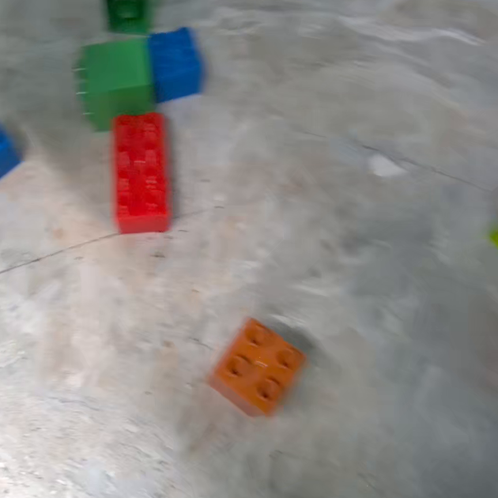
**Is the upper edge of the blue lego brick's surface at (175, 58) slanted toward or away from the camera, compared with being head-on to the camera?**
away

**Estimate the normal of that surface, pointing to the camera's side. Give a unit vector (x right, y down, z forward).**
[0.26, -0.26, -0.93]

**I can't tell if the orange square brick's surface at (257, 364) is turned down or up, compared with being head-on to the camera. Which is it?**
up

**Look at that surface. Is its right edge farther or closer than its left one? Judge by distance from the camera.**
farther

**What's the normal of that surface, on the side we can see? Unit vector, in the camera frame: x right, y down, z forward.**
[0.18, -0.39, -0.90]

